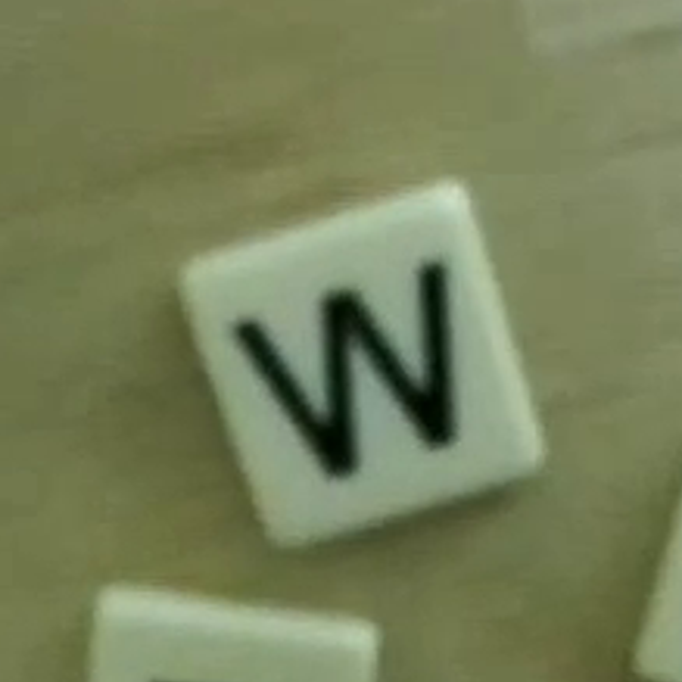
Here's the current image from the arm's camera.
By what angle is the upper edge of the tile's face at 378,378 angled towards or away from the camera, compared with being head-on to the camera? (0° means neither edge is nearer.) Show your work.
Normal (right, down, forward): (-0.05, 0.20, -0.98)
Result: 12 deg towards
